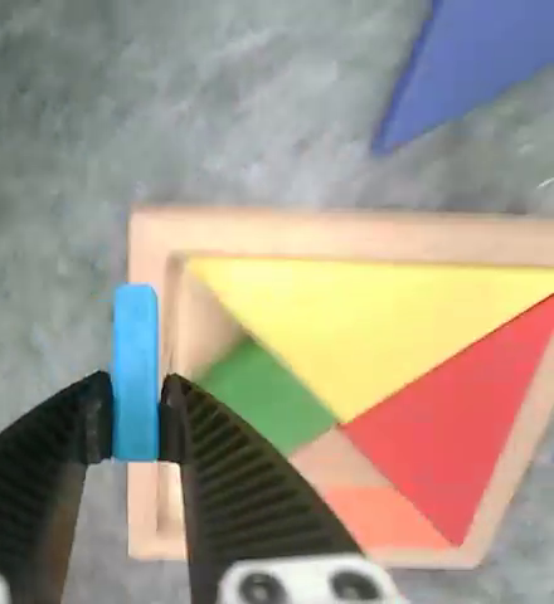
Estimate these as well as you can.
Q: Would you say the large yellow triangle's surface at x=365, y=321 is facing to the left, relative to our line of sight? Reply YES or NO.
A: NO
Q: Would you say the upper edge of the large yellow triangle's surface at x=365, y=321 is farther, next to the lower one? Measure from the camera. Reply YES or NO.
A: NO
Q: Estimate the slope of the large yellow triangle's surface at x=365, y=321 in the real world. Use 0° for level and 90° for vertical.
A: 1 deg
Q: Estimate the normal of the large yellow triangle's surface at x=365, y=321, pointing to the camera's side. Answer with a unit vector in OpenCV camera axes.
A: (0.16, 0.49, -0.86)
